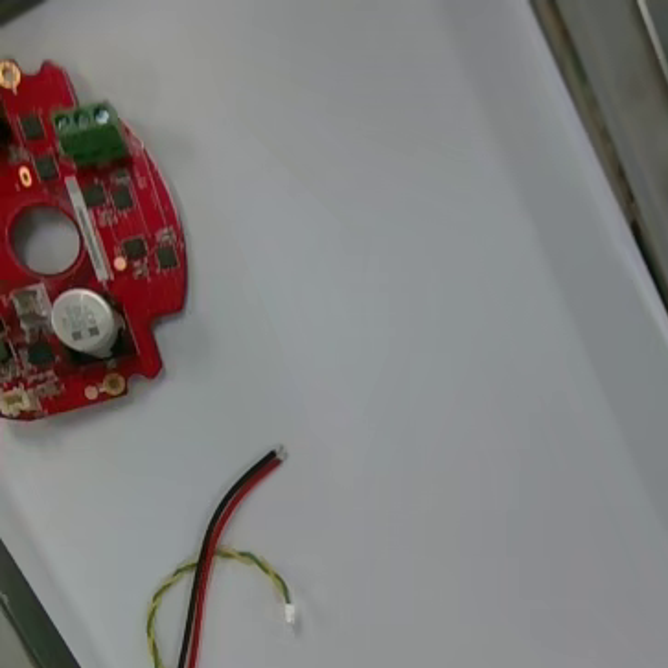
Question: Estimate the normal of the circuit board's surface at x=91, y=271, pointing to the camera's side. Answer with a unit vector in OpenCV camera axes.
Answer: (0.02, -0.17, -0.98)

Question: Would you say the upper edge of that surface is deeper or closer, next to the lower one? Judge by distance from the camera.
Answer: Deeper.

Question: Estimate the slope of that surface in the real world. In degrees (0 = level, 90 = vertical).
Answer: 9°.

